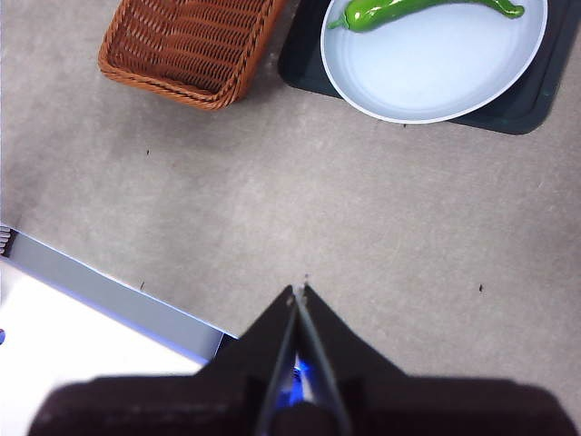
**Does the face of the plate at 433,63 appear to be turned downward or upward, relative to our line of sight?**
Upward

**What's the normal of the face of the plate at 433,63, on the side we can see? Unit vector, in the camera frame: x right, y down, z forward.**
x=-0.35, y=-0.19, z=-0.92

